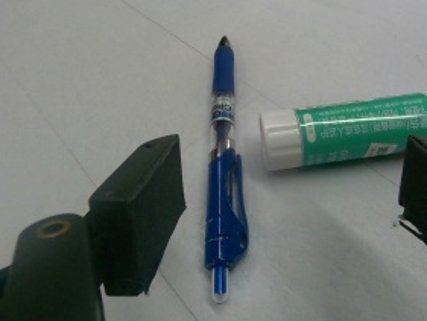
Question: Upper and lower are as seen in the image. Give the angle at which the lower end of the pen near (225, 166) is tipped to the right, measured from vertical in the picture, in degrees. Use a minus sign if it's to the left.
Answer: 1

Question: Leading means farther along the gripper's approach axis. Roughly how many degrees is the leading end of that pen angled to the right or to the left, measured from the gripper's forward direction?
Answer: 6° to the left

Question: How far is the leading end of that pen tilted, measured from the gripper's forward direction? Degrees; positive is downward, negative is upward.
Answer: -35

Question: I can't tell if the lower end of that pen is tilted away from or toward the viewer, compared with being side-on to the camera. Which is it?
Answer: Toward the viewer

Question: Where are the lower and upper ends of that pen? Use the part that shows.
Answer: (227, 303) and (223, 37)

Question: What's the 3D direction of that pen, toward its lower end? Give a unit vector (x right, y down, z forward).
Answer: [0.00, 0.83, -0.56]

